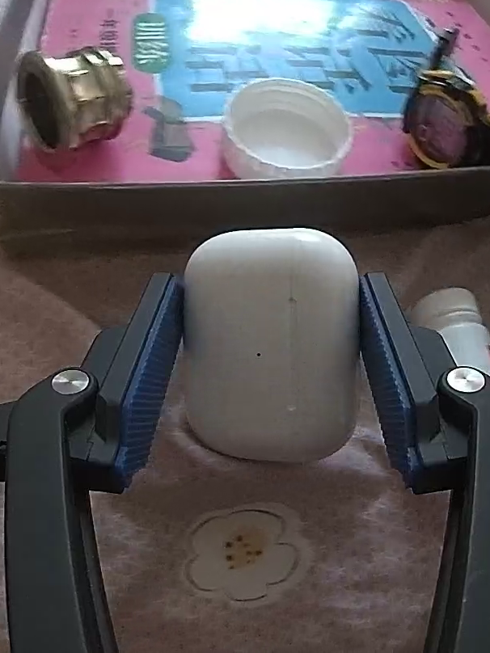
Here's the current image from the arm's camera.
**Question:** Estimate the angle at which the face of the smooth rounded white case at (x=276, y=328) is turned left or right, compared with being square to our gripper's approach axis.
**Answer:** Left by 3°.

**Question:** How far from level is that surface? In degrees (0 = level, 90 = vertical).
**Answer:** 22°.

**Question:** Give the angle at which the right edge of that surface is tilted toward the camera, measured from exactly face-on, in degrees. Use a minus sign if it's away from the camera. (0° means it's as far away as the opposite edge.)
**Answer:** 1

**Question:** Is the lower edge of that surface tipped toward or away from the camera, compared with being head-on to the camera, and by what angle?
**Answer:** Toward the camera by 4°.

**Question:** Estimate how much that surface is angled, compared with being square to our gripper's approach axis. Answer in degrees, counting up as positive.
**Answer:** 39

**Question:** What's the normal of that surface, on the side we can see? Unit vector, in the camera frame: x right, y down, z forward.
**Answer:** x=-0.08, y=-0.07, z=-0.99

